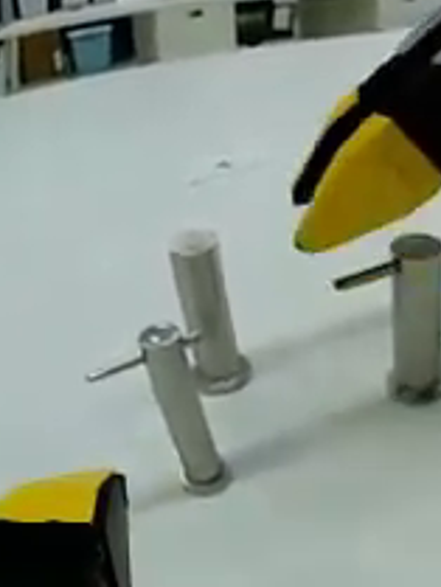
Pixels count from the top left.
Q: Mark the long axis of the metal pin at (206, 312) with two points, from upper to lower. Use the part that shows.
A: (189, 231) and (227, 392)
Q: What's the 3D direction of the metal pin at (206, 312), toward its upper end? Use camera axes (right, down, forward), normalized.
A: [-0.18, -0.85, -0.50]
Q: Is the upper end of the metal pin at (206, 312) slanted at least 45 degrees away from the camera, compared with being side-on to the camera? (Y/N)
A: N
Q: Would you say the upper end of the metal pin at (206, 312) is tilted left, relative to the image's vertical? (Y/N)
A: Y
